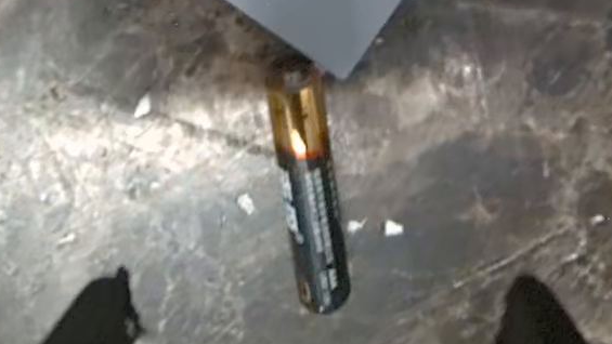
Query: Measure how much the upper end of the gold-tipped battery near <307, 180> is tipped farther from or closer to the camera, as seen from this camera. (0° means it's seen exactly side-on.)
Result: 31° closer
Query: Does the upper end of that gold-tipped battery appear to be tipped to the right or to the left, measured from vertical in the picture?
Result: left
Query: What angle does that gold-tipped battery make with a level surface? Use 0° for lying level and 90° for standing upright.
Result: 2°
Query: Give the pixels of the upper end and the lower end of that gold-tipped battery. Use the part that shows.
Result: <290, 60> and <326, 313>
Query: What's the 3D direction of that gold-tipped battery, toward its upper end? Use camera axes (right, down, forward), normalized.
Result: x=-0.14, y=-0.86, z=-0.50
